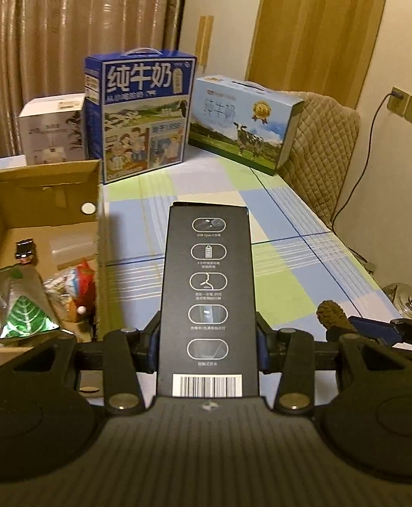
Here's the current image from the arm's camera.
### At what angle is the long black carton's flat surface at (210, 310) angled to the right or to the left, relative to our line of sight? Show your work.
Normal (right, down, forward): (0.08, -0.55, -0.83)
Result: 6 deg right

